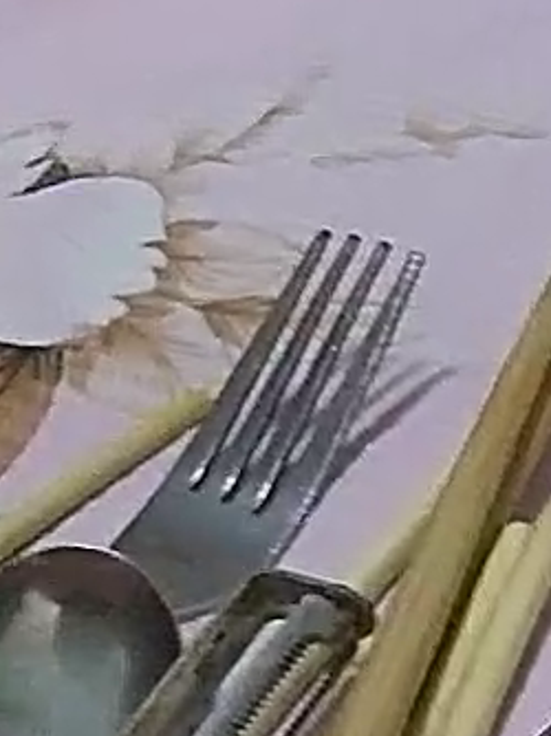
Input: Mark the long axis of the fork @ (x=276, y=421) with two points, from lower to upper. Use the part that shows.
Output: (x=169, y=612) and (x=389, y=235)
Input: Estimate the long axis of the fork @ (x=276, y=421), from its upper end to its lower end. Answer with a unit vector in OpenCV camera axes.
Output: (-0.38, 0.61, -0.69)
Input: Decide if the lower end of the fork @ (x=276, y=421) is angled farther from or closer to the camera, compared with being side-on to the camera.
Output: closer
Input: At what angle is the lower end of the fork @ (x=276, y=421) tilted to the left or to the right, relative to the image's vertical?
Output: left by 30 degrees
